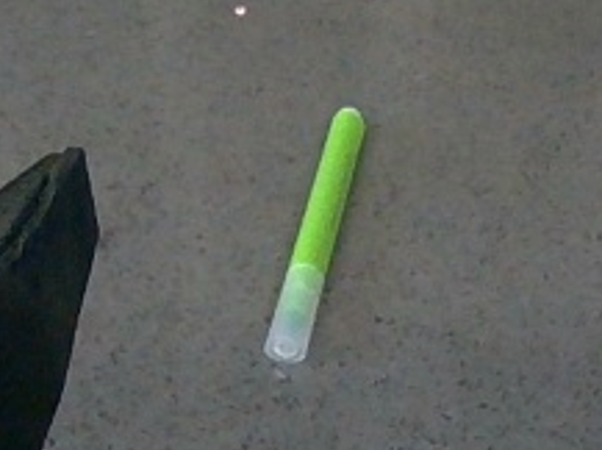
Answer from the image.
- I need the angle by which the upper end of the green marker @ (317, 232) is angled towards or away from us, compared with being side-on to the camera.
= away by 41 deg
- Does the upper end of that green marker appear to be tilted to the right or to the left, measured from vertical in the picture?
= right
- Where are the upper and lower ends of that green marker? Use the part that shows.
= (351, 109) and (282, 363)
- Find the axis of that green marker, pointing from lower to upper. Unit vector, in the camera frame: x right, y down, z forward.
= [0.21, -0.73, 0.66]
